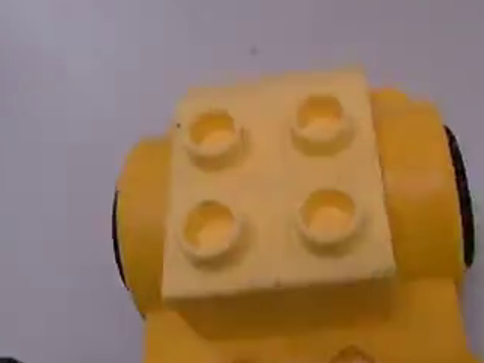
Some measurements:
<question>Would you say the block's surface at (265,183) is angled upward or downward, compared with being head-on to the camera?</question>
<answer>Upward.</answer>
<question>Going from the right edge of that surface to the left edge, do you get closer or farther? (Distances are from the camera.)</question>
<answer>Farther.</answer>
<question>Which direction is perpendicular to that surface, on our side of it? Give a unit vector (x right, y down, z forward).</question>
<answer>(-0.20, -0.49, -0.85)</answer>
